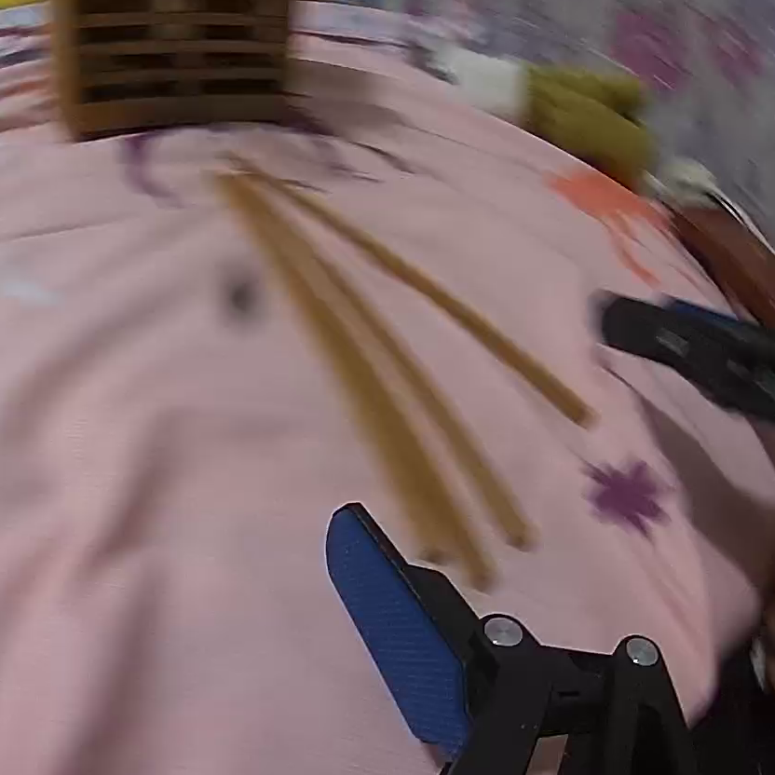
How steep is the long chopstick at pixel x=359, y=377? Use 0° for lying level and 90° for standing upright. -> 1 degree.
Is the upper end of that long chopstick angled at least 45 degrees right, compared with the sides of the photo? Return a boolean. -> False
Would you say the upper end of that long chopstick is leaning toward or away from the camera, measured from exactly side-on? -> Away from the camera.
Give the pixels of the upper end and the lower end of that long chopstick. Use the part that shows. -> x=223, y=171 and x=470, y=595
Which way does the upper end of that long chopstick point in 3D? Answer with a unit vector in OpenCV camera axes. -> [-0.45, -0.71, 0.55]
